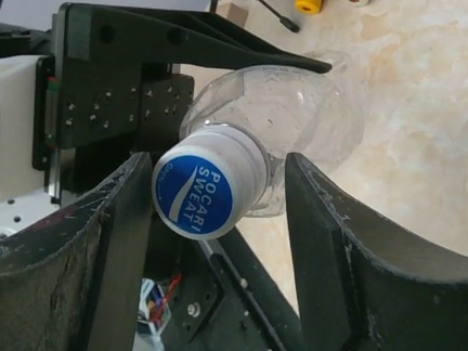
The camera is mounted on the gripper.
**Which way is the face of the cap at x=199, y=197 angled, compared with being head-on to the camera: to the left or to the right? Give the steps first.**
Normal (right, down, forward): [-0.31, 0.33, -0.89]
Result: to the left

